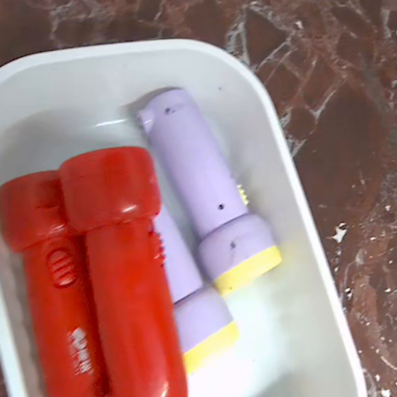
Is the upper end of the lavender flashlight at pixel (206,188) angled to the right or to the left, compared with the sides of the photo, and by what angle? To the left by 27 degrees
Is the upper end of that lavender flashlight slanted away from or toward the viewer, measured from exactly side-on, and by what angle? Away from the viewer by 16 degrees
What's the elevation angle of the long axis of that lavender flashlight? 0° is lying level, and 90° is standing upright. 7 degrees
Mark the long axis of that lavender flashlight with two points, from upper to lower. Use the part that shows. (158,94) and (253,279)
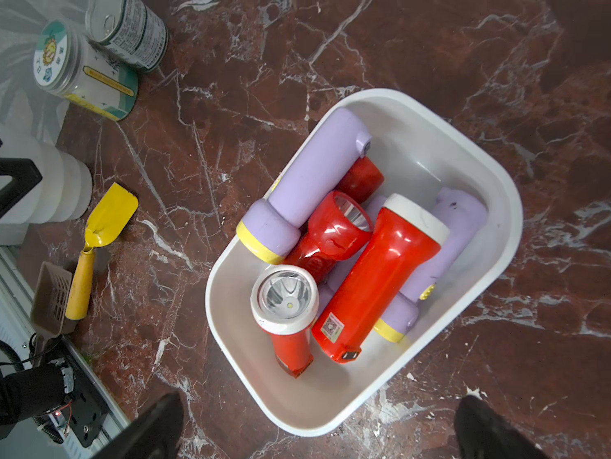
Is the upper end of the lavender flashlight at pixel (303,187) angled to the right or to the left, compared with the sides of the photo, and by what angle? To the right by 38 degrees
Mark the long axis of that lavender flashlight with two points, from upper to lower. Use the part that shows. (357,117) and (251,252)
